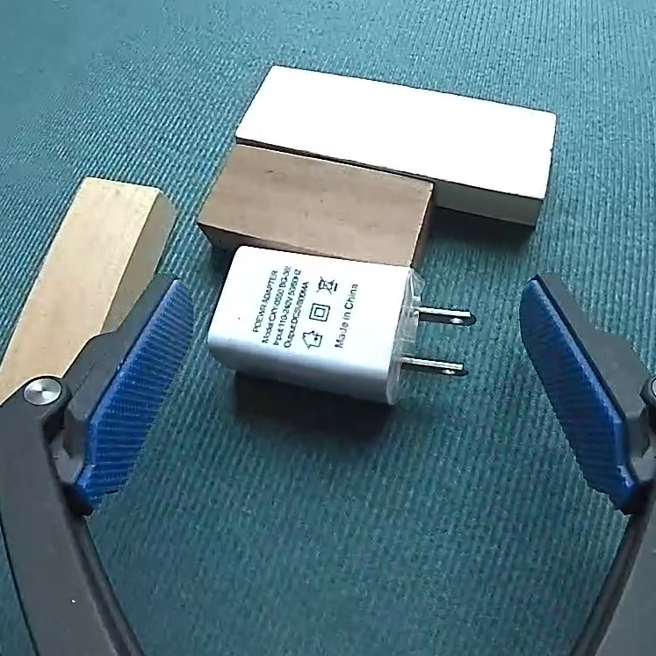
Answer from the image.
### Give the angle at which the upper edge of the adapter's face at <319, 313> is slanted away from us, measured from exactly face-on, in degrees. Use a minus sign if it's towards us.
21

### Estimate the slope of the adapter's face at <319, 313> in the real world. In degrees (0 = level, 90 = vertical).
0°.

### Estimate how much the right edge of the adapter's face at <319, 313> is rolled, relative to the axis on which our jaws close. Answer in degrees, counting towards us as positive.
7

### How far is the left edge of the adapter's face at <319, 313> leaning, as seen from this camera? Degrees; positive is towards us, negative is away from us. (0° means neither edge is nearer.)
-11

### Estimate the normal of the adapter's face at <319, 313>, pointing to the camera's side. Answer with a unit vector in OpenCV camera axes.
(-0.17, -0.32, -0.93)

